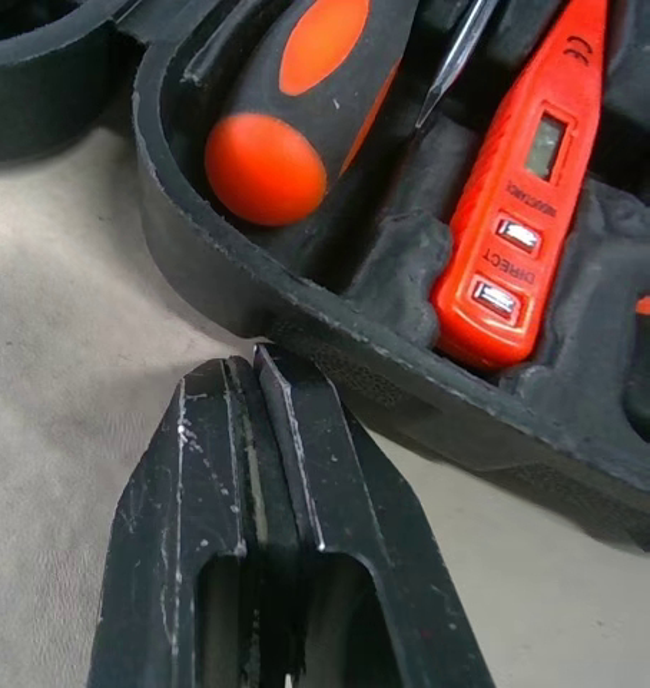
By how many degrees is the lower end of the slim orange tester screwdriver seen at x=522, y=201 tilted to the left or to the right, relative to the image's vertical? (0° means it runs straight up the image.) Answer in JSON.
{"direction": "left", "degrees": 18}

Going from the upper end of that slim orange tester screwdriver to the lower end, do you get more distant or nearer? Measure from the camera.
nearer

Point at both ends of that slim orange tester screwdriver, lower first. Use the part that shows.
x=470, y=366 and x=587, y=0

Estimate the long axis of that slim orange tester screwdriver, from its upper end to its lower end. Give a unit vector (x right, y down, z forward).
x=-0.35, y=0.83, z=-0.44

